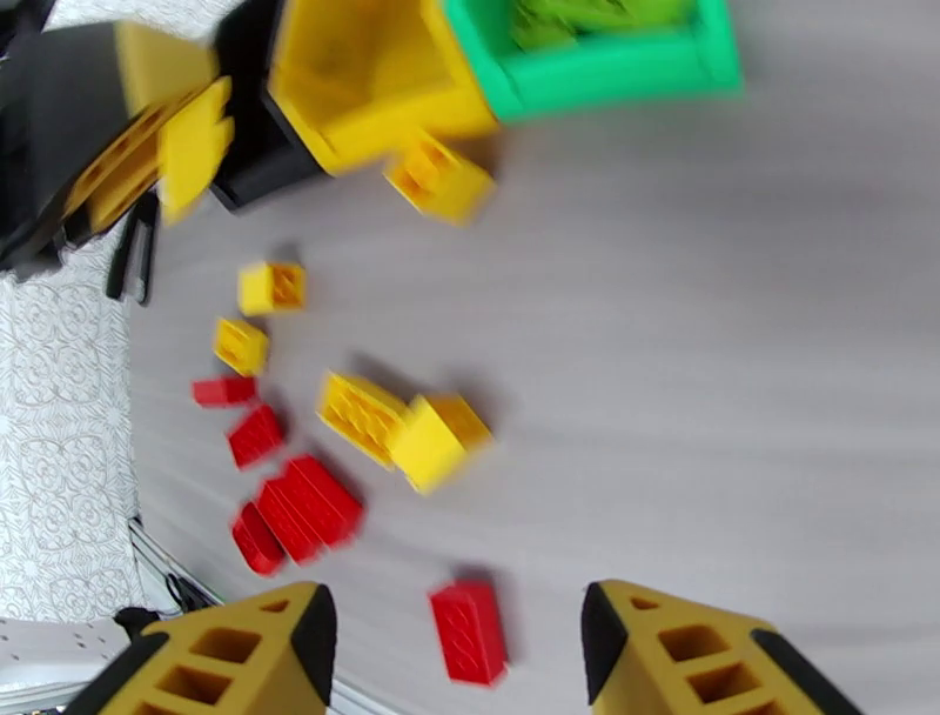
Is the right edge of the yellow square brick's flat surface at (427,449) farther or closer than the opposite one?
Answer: Closer.
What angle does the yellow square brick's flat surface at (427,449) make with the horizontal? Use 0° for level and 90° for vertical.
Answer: 2°.
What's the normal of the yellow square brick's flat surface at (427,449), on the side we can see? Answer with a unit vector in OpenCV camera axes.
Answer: [-0.51, 0.03, -0.86]
